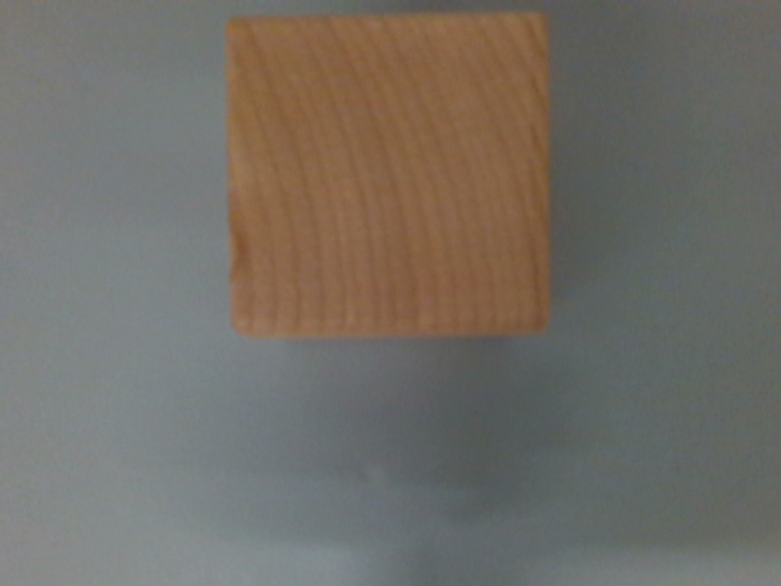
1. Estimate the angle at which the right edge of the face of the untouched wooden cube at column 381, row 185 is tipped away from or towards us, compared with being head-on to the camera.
towards by 2°
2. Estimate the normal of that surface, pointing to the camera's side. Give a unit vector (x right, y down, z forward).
x=-0.02, y=-0.05, z=-1.00
